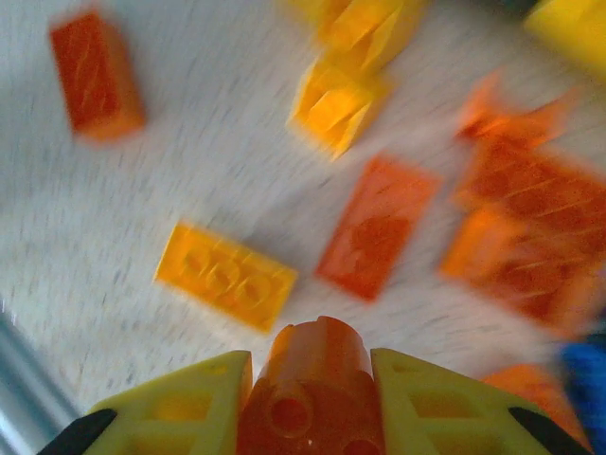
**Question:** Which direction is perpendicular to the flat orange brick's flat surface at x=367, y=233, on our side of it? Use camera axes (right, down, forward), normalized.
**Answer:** [-0.22, -0.06, -0.97]

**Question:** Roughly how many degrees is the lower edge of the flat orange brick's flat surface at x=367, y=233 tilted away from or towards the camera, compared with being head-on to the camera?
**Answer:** 3° towards the camera

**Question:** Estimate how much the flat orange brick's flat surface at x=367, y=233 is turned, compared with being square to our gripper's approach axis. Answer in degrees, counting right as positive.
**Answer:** -13

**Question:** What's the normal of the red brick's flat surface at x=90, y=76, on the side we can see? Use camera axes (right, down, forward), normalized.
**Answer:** [-0.19, -0.05, -0.98]

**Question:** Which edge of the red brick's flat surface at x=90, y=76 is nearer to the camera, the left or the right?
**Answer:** the right edge

